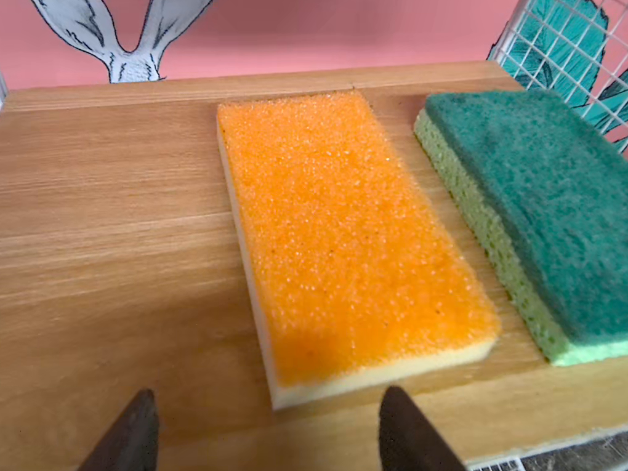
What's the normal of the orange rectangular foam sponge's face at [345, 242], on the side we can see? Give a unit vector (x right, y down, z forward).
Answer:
[0.12, -0.59, -0.80]
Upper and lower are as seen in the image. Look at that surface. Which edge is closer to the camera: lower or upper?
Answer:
The lower edge.
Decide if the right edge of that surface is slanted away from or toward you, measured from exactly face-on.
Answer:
Away from me.
